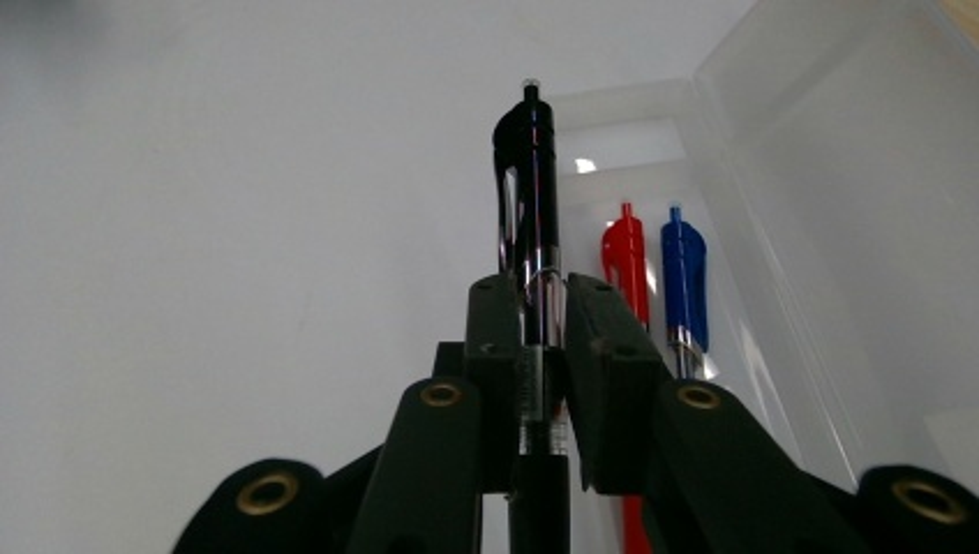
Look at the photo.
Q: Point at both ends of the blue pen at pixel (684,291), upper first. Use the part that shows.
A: (678,206) and (691,377)
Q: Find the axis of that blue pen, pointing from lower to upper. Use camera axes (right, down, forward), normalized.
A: [0.10, -0.90, 0.43]
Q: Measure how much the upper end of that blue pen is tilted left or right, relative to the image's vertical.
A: Left by 4°.
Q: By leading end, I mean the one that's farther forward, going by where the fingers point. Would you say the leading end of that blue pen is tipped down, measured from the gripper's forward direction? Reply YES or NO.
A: NO
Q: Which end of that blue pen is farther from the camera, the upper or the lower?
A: The upper end.
